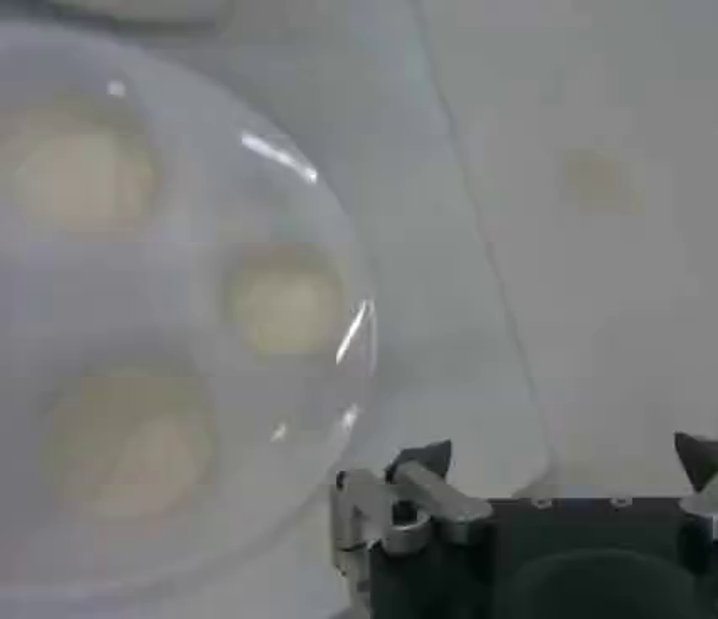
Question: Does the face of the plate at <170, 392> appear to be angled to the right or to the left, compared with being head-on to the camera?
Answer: right

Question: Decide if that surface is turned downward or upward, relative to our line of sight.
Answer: up

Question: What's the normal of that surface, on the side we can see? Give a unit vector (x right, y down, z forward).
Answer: x=0.52, y=-0.29, z=-0.80

